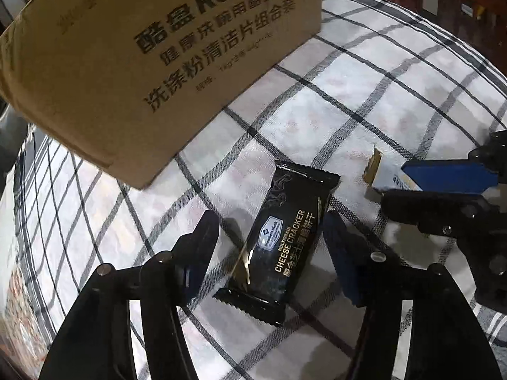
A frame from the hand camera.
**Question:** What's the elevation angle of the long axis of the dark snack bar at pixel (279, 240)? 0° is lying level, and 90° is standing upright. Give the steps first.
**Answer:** Ends: upper (306, 164); lower (248, 315)
Axis, lower to upper (right, down, forward): x=0.38, y=-0.90, z=0.22
Up: x=-0.23, y=-0.29, z=-0.93
Result: 2°.

